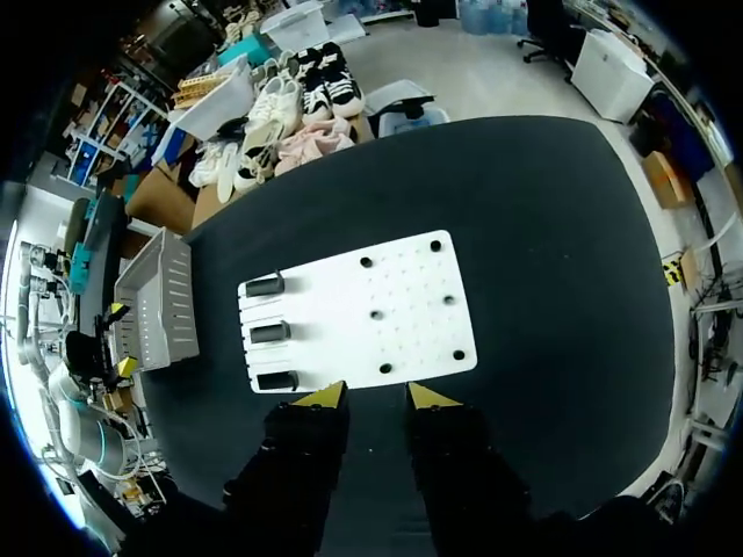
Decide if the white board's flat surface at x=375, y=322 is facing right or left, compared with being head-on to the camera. Left
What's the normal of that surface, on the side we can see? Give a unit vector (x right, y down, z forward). [-0.24, -0.17, -0.95]
